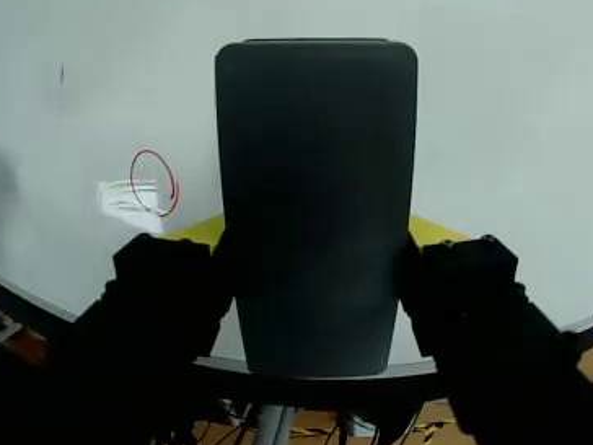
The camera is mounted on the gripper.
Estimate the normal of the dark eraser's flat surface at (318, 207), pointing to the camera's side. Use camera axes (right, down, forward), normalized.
x=-0.06, y=0.46, z=-0.89

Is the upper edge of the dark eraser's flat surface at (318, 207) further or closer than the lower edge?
closer

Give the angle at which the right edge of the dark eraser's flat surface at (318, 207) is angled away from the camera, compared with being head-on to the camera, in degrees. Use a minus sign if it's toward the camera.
0

